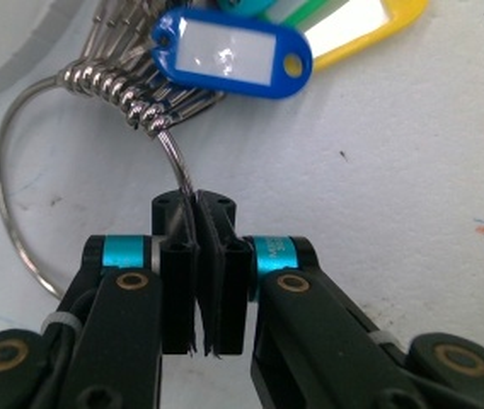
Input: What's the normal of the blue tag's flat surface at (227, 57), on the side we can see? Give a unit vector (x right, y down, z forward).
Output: (0.12, 0.24, -0.96)
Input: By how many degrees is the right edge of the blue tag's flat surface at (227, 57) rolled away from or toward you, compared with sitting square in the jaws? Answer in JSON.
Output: {"direction": "toward", "degrees": 6}
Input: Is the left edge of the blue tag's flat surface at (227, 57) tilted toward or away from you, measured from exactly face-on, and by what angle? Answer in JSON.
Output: {"direction": "toward", "degrees": 5}
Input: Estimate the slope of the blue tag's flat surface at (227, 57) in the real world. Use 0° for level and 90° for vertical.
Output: 6°
